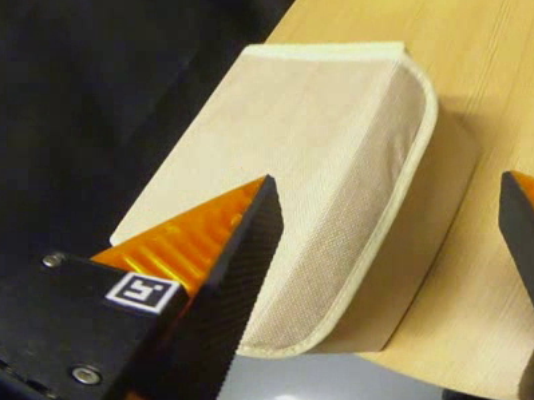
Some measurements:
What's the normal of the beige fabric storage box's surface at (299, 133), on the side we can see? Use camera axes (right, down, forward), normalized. x=-0.67, y=-0.37, z=-0.64
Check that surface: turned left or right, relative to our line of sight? left
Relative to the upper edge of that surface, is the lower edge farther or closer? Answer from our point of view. closer
